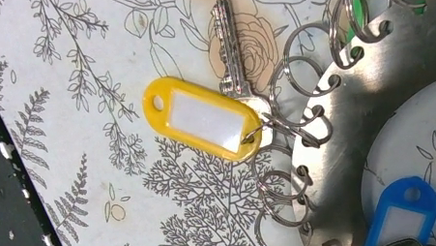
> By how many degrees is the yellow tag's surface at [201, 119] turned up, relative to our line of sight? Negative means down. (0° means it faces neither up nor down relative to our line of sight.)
-7
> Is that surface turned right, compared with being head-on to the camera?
No.
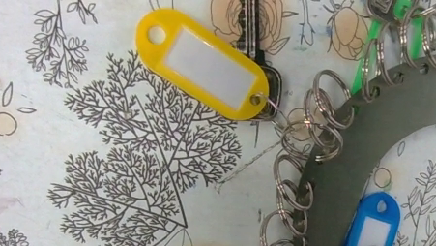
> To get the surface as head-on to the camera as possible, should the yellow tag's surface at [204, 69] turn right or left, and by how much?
Turn it left by 4 degrees.
